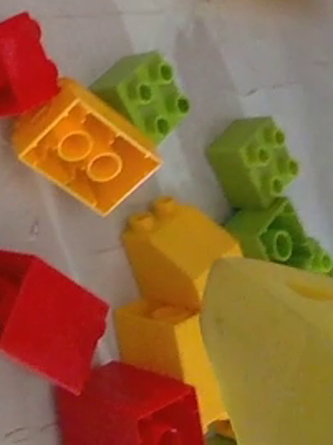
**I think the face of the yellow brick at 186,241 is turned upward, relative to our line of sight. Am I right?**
yes

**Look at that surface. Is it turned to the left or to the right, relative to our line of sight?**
to the right

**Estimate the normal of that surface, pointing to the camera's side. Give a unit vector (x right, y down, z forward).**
x=0.25, y=-0.64, z=-0.72

